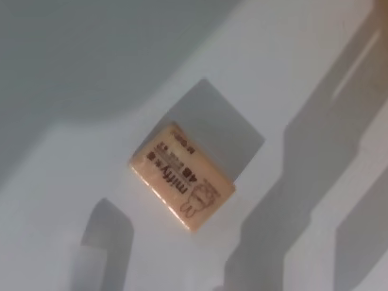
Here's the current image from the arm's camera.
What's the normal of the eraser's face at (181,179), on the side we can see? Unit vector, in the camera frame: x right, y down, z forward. [0.12, -0.02, -0.99]
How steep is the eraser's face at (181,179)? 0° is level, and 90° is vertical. 1 degree.
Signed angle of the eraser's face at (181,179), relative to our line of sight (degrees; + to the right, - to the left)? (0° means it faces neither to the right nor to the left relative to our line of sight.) 6
